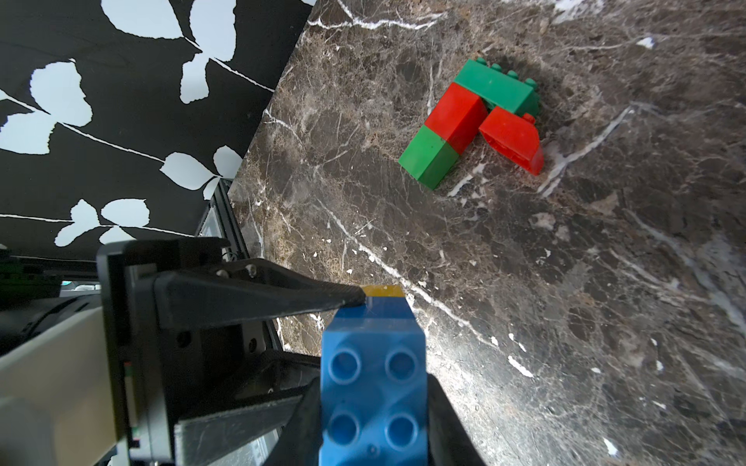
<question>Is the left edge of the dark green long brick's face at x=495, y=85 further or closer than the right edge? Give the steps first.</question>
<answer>Normal (right, down, forward): [-0.62, -0.16, -0.77]
Result: Further</answer>
